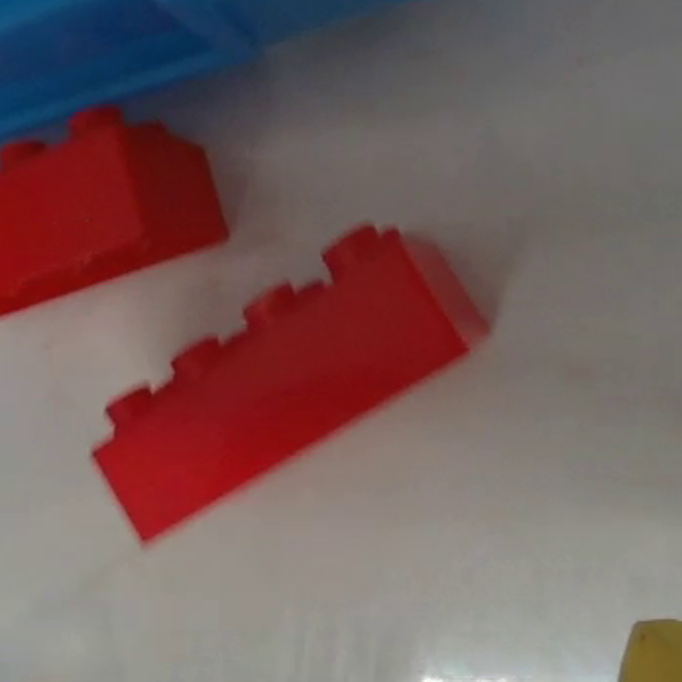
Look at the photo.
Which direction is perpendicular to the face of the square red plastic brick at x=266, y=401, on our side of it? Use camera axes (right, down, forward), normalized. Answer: [-0.27, 0.11, -0.96]
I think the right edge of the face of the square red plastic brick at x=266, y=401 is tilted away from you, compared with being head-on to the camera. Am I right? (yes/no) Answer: No.
